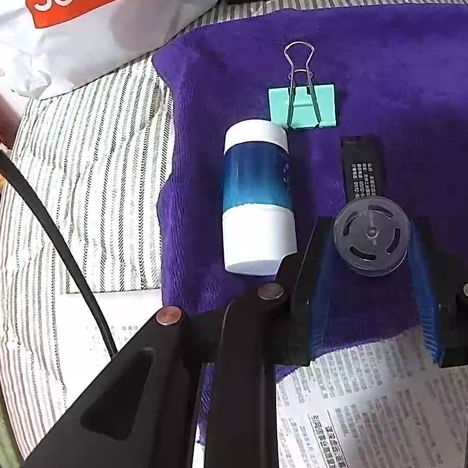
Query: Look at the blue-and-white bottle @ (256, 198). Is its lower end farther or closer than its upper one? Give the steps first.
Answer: Ends: lower (260, 276); upper (256, 119)
Axis, upper to lower (right, down, forward): x=0.00, y=0.95, z=-0.30
Result: closer
